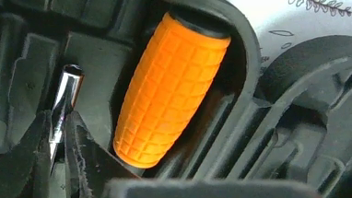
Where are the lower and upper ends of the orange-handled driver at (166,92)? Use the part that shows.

(131,165) and (202,16)

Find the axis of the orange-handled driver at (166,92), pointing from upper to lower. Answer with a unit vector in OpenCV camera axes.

[-0.40, 0.81, 0.42]

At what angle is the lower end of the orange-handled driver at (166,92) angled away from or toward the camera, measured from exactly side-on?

26 degrees away

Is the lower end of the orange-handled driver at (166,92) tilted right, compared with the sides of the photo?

no

